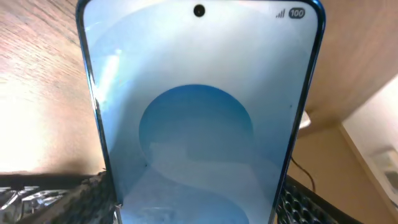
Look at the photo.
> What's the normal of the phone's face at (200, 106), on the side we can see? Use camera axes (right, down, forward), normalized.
x=-0.02, y=0.41, z=-0.91
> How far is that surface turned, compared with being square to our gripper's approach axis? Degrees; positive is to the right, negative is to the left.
-1
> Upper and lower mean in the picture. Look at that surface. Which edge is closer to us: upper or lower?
the upper edge
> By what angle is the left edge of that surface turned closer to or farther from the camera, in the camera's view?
1° farther from the camera
